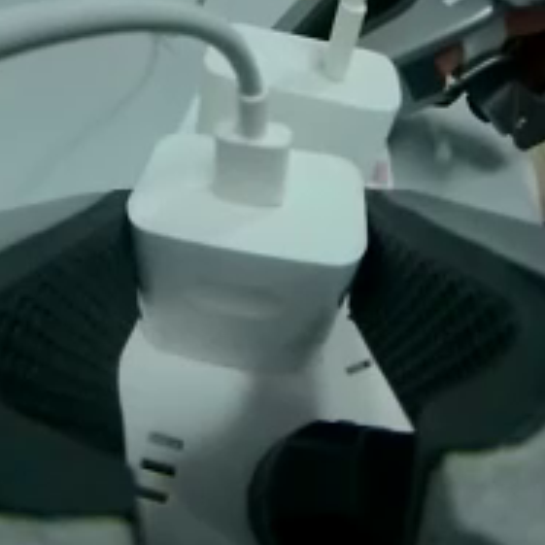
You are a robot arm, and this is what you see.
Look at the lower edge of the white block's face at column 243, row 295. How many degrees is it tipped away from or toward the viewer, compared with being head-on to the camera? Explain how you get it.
Normal (right, down, forward): [-0.10, 0.85, -0.51]
Result: Away from the viewer by 62 degrees.

